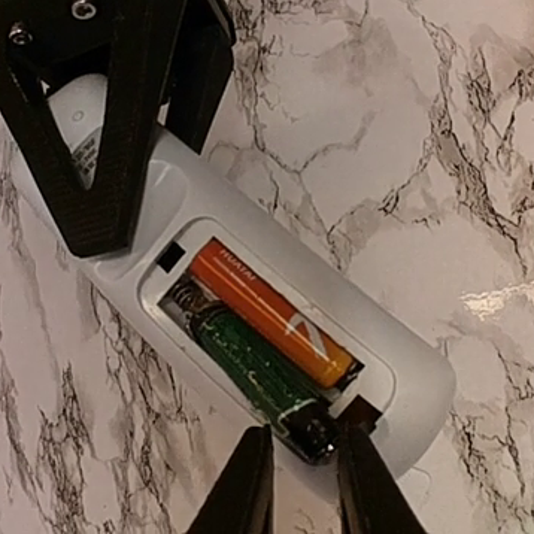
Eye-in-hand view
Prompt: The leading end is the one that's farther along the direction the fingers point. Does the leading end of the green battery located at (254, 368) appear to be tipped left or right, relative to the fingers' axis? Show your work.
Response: Ends: upper (178, 282); lower (334, 450)
Axis, lower to upper (right, down, forward): (-0.66, -0.67, 0.34)
Fingers: (0.06, -0.55, 0.84)
Result: left

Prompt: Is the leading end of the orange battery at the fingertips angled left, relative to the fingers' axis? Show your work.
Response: Ends: left (198, 253); right (350, 380)
Axis, right to left (right, down, forward): (-0.74, -0.62, 0.26)
Fingers: (0.06, -0.55, 0.84)
Result: yes

